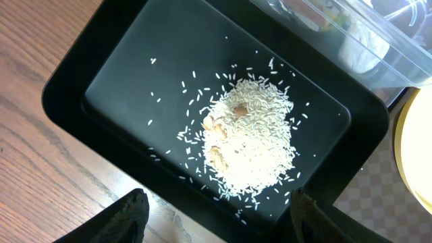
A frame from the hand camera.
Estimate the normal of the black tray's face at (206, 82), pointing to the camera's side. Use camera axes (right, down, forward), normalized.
x=0.00, y=0.06, z=-1.00

